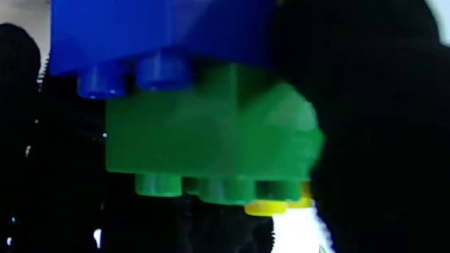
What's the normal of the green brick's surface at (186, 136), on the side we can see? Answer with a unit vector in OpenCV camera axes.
[-0.43, 0.03, -0.90]
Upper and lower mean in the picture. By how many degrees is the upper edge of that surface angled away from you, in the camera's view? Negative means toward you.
-3
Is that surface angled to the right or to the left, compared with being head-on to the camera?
Left.
